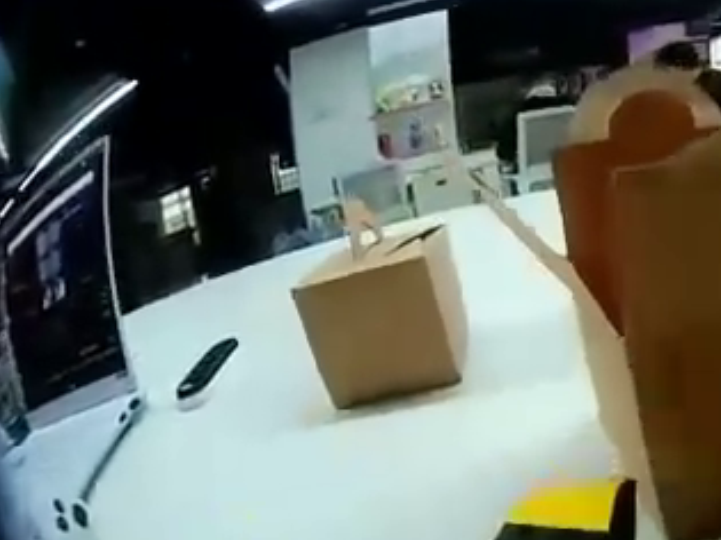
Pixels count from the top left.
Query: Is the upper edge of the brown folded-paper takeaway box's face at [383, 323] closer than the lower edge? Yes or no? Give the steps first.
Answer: Normal (right, down, forward): [-0.27, 0.27, -0.93]
Result: Yes
